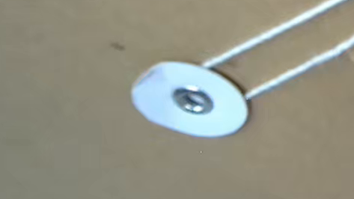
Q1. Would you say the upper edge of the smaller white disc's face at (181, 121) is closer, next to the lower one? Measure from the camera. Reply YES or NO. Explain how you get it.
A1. Normal (right, down, forward): [-0.42, 0.73, -0.54]
Result: YES

